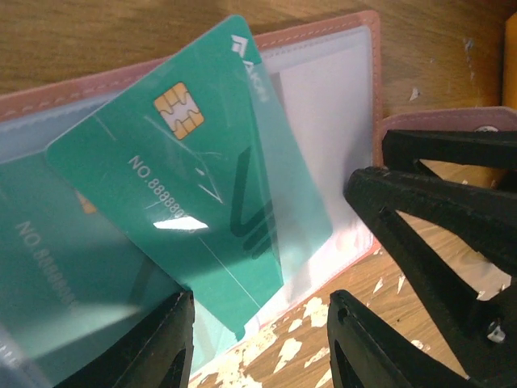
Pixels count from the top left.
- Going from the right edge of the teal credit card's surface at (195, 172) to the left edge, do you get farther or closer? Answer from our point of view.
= closer
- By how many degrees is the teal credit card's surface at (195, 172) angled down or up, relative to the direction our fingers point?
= 1 degree up
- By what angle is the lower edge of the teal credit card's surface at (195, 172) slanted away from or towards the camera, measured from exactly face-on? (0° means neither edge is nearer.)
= 17 degrees away from the camera
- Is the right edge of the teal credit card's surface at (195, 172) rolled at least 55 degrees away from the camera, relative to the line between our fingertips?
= no
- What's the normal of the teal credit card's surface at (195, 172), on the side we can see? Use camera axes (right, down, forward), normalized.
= x=0.58, y=0.32, z=-0.75
